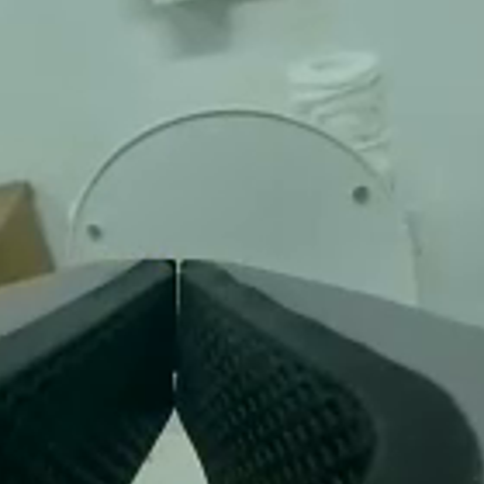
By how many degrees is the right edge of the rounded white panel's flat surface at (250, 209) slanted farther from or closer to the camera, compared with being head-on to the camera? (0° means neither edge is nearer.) closer by 3°
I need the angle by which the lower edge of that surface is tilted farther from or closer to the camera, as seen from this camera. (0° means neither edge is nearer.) farther by 23°
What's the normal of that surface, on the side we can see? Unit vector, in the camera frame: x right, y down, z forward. [-0.06, 0.44, -0.90]
